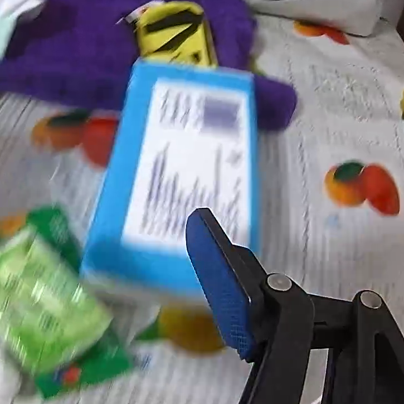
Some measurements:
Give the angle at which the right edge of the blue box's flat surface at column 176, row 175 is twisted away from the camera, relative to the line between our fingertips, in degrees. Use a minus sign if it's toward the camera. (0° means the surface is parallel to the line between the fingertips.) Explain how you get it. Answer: Normal (right, down, forward): (0.18, -0.45, -0.88)
Line between the fingertips: (0.94, -0.04, 0.33)
Result: -6
